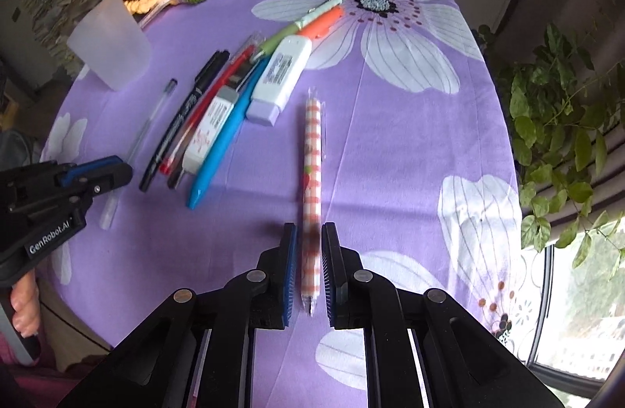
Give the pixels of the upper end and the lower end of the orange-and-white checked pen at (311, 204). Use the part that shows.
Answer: (313, 93) and (309, 314)
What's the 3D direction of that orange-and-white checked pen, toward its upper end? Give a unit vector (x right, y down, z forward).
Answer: (0.02, -0.97, 0.22)
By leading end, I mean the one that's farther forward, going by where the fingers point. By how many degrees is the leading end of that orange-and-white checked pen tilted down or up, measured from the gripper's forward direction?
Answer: 54 degrees up
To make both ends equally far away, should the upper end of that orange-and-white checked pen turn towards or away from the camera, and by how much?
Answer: Turn it 16 degrees towards the camera
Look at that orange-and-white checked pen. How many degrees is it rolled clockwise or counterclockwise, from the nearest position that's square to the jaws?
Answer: 1 degree clockwise
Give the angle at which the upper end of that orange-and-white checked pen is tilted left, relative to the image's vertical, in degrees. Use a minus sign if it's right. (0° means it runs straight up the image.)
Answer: -1
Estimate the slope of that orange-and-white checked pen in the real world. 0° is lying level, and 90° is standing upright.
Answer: 1 degree
